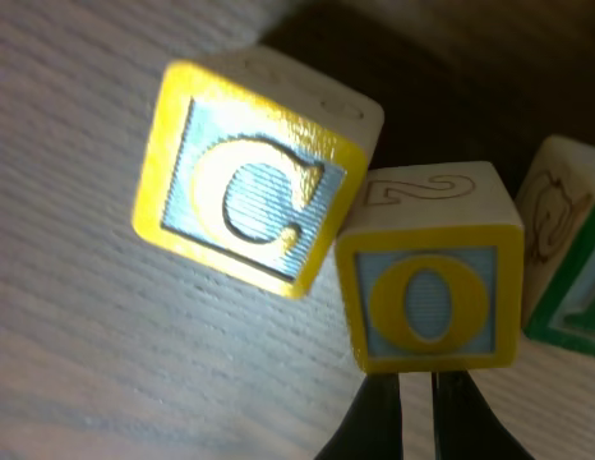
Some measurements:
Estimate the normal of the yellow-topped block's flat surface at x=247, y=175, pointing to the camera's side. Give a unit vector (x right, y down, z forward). x=-0.24, y=0.43, z=-0.87
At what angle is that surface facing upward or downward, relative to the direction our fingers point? 1 degree downward
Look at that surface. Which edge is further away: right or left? The left edge
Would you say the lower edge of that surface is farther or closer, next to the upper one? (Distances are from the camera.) Farther
